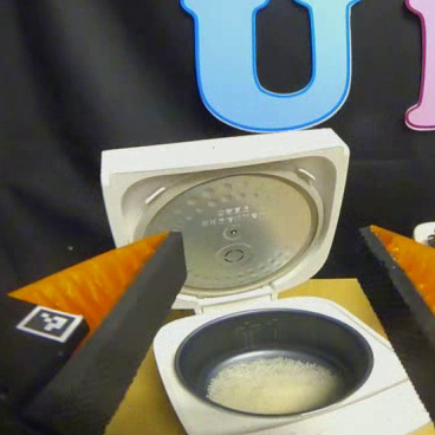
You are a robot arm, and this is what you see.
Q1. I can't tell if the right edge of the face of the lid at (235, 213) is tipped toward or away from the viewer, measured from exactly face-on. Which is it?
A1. Away.

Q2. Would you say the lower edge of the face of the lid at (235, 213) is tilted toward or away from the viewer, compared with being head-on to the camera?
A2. Away.

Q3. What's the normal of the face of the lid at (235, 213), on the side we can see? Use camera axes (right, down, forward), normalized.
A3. [0.27, 0.65, -0.71]

